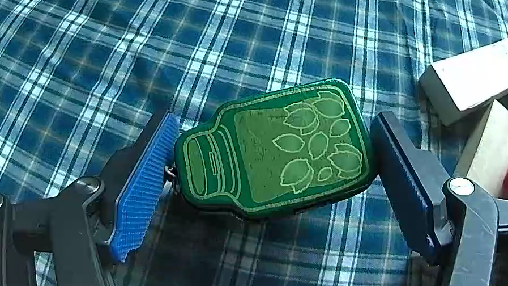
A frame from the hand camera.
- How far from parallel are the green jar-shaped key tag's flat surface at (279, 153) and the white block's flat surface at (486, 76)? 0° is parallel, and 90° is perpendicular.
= 8 degrees
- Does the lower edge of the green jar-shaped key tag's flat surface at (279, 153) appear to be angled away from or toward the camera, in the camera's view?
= toward
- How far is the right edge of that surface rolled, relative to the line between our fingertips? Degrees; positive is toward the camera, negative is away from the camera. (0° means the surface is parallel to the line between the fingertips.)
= -1
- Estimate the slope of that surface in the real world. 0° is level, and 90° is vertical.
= 7 degrees
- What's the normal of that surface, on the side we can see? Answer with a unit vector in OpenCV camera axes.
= [-0.02, -0.29, -0.96]
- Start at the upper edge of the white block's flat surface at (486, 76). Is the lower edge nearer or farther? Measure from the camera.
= nearer
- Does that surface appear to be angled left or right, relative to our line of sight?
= right
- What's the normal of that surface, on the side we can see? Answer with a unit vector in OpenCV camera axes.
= [0.11, -0.36, -0.93]
